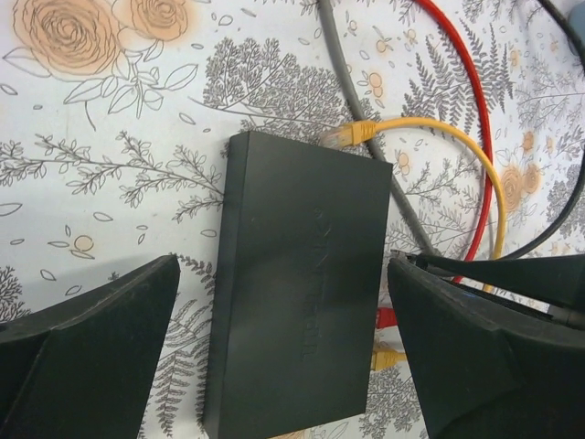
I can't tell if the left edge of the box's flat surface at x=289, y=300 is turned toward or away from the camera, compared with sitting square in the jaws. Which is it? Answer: Toward.
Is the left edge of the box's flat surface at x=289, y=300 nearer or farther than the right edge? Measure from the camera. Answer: Nearer.
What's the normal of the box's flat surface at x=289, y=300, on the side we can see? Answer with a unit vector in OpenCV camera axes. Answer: (0.51, 0.07, -0.86)
